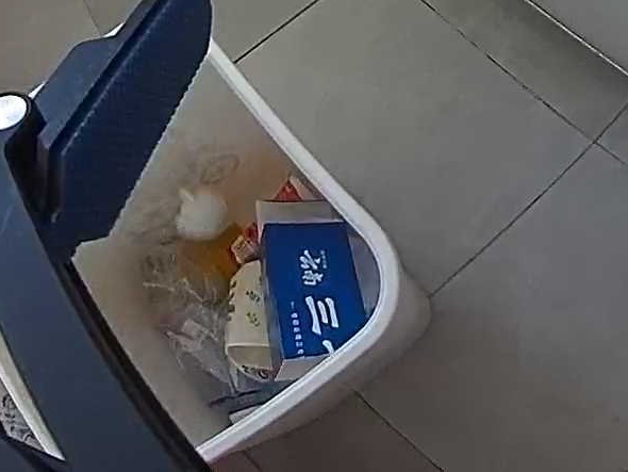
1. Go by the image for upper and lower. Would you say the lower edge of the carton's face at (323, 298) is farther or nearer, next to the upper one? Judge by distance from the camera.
Nearer
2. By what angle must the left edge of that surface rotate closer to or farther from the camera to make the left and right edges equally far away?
Turn it 6 degrees closer to the camera
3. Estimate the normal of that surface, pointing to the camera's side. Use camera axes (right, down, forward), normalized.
[-0.10, -0.49, -0.87]
